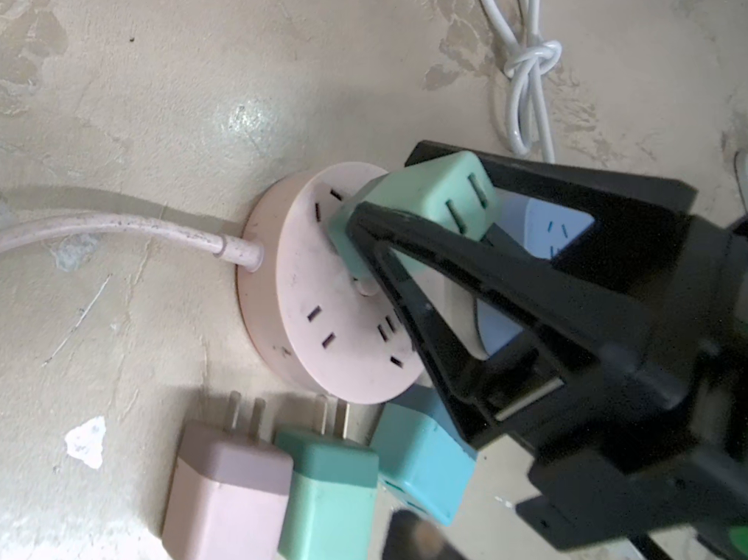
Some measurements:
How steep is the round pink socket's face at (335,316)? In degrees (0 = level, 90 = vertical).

5°

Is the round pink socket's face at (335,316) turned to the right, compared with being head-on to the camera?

yes

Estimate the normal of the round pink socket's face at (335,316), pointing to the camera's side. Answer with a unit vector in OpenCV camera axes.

x=0.67, y=-0.04, z=-0.74

